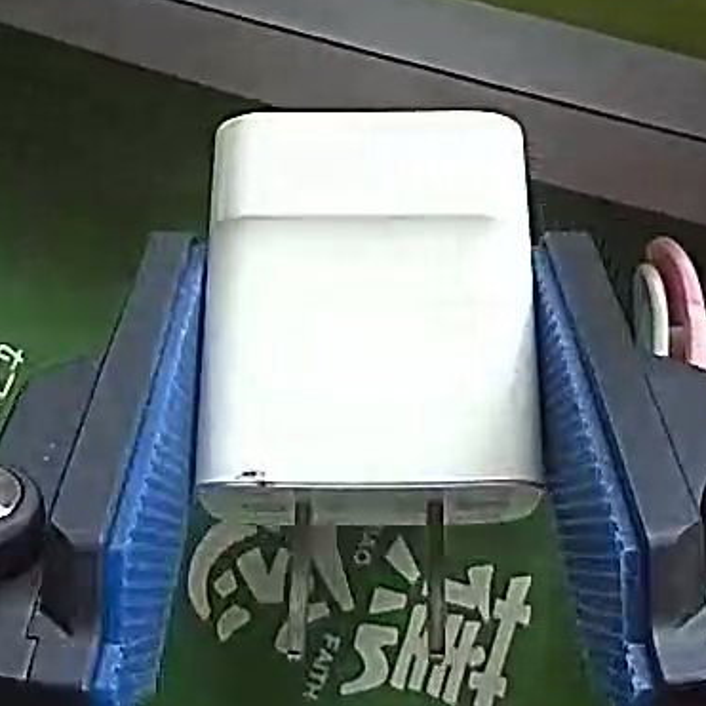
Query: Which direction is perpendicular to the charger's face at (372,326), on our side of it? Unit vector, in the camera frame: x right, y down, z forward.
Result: (-0.06, -0.23, -0.97)
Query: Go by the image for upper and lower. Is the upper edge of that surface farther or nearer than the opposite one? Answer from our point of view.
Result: Farther
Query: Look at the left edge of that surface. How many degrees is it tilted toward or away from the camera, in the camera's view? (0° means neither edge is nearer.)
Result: Away by 3°
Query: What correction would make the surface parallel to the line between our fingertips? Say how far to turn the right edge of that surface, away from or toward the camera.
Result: Turn it away from the camera by 3°
